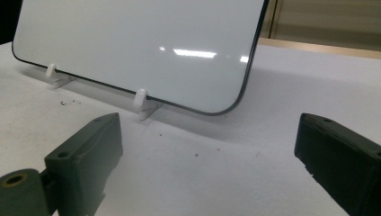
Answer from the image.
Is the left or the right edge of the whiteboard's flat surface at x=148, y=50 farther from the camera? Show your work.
Normal (right, down, forward): (-0.38, -0.06, -0.92)
Result: the left edge
